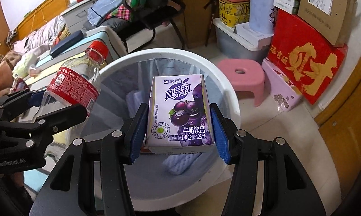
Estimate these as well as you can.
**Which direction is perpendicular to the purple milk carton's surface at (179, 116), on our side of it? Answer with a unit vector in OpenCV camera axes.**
(-0.08, -0.50, -0.86)

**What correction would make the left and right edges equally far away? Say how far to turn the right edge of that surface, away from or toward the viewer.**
Turn it away from the viewer by 5°.

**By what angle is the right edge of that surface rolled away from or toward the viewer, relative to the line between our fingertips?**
Toward by 6°.

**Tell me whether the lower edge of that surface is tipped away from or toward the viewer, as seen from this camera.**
Toward.

